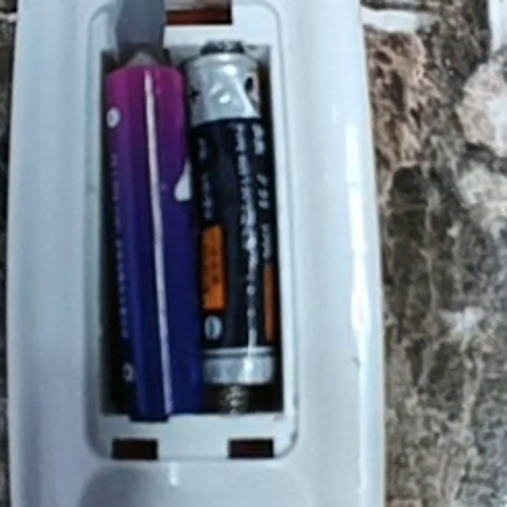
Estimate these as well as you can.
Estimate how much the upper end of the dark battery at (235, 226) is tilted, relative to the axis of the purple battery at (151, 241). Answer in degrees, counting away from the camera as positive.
1
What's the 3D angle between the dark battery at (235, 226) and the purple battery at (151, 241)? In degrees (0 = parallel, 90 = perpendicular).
1°.
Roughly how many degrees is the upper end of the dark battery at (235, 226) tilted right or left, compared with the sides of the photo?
4° left.
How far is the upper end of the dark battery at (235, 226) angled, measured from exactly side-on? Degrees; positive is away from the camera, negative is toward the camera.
8
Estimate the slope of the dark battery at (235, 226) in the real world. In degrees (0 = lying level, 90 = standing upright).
7°.
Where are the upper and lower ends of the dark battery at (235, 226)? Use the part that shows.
(220, 44) and (247, 410)
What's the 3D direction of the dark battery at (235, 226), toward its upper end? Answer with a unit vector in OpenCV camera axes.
x=-0.07, y=-0.99, z=0.09
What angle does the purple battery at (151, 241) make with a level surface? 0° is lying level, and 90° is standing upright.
7°.
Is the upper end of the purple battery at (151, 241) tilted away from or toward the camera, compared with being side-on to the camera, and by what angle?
6° away.
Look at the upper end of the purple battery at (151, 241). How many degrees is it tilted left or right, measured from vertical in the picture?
3° left.
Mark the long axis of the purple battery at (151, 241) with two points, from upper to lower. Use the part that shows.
(143, 64) and (160, 419)
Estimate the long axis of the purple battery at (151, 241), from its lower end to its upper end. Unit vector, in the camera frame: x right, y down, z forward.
x=-0.06, y=-0.99, z=0.08
